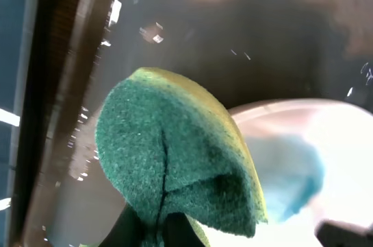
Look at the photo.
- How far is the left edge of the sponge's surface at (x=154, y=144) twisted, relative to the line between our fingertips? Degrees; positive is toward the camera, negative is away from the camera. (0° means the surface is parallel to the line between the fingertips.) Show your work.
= Normal (right, down, forward): (-0.03, -0.06, -1.00)
Line between the fingertips: (0.99, 0.01, 0.14)
Result: -10
